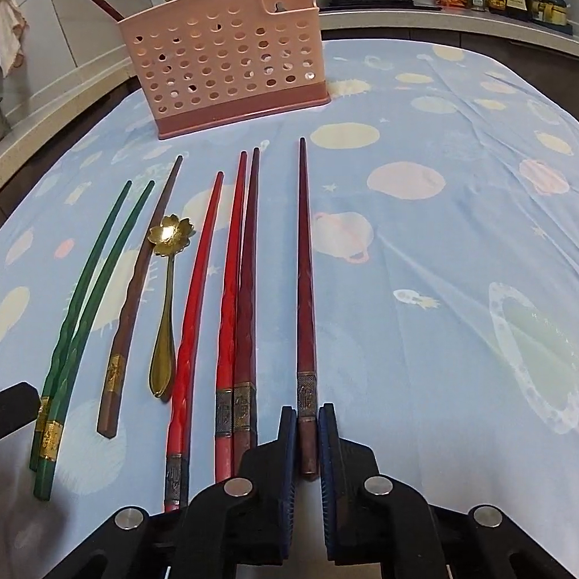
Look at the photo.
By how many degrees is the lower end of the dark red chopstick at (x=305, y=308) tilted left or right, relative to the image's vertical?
right by 1 deg
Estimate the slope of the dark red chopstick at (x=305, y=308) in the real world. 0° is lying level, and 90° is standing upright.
0 deg
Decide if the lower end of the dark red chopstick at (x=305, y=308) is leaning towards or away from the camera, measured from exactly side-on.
towards
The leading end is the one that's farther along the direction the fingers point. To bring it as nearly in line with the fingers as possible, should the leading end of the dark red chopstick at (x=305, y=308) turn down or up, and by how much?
turn it down by 41 deg
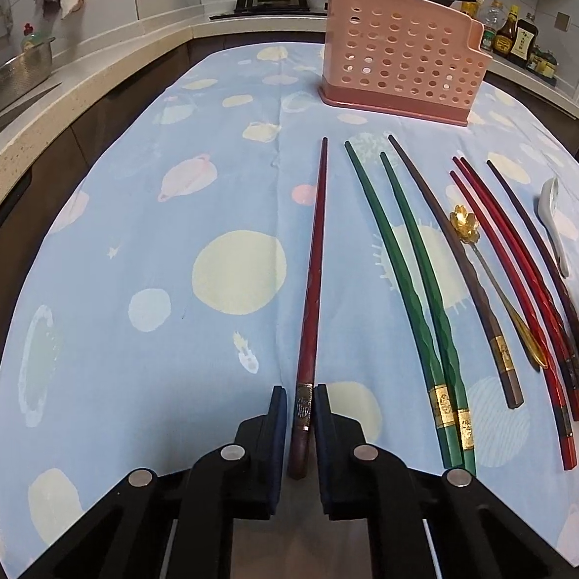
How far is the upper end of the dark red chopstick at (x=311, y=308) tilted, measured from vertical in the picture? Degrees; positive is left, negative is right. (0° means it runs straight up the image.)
-5
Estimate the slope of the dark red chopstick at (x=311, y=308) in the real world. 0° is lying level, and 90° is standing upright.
0 deg
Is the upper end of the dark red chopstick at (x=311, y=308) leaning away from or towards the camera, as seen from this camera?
away
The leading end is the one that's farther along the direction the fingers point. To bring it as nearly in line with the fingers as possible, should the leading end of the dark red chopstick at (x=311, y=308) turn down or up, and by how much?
turn it down by 46 deg
